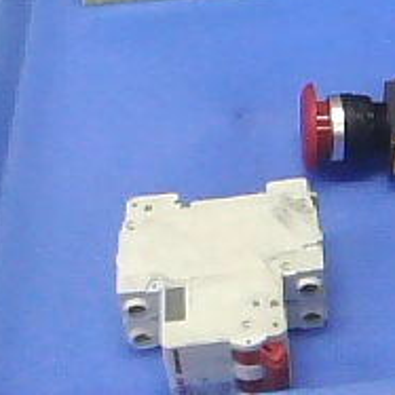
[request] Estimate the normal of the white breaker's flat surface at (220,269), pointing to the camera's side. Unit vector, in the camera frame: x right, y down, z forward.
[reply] x=-0.10, y=-0.62, z=-0.78
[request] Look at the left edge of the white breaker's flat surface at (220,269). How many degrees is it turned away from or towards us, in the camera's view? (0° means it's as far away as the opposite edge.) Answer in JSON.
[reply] {"direction": "away", "degrees": 6}
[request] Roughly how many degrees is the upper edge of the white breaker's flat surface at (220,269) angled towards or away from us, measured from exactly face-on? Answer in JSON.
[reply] {"direction": "away", "degrees": 35}
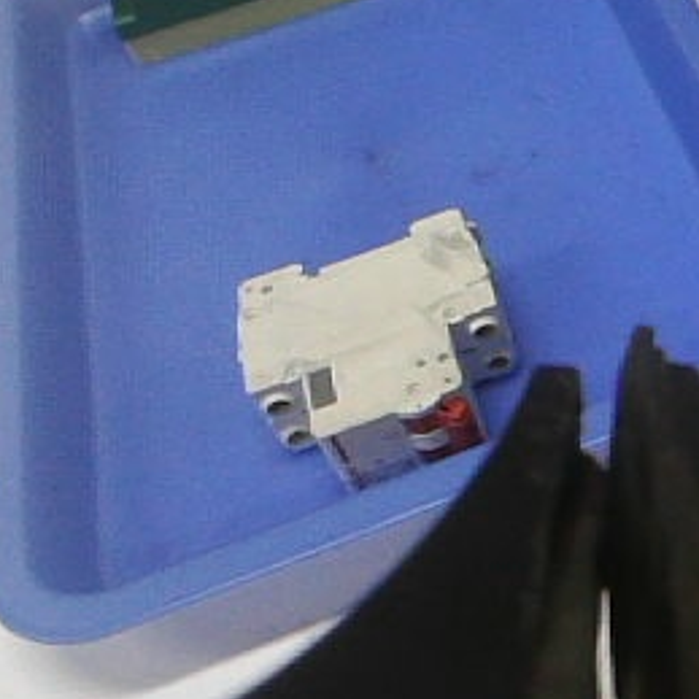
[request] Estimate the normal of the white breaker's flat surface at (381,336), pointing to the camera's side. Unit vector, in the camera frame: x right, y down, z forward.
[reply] x=-0.30, y=-0.54, z=-0.79
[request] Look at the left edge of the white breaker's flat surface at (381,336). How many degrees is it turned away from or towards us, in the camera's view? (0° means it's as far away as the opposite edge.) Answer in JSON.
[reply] {"direction": "away", "degrees": 20}
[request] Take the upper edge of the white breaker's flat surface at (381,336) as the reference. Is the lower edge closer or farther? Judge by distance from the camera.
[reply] Closer
